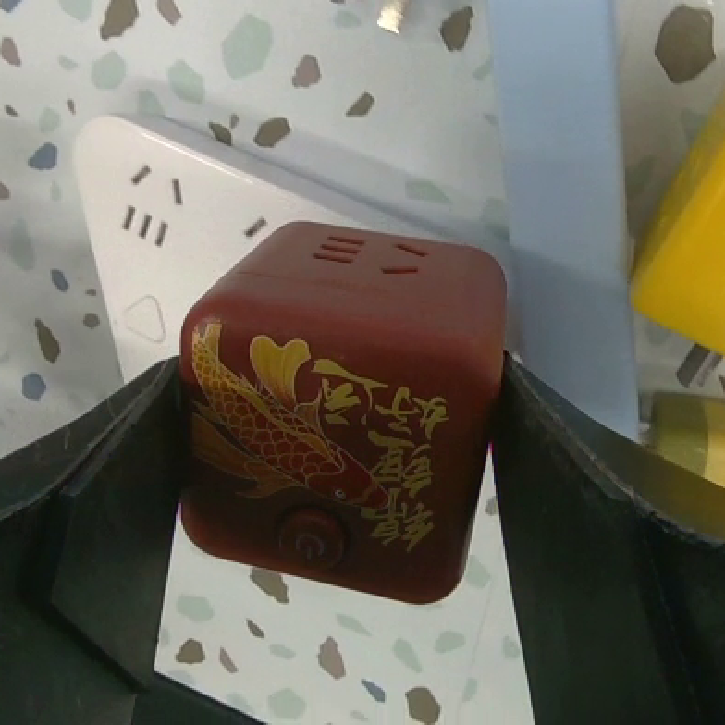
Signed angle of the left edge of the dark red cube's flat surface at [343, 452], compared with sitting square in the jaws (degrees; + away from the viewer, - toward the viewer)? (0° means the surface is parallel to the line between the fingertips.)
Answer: 12
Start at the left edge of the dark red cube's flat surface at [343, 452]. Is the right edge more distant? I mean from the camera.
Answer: no
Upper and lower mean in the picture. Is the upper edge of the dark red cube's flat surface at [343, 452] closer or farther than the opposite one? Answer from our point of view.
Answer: closer
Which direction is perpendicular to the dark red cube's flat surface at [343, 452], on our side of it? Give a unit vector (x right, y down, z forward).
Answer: (-0.19, 0.39, -0.90)
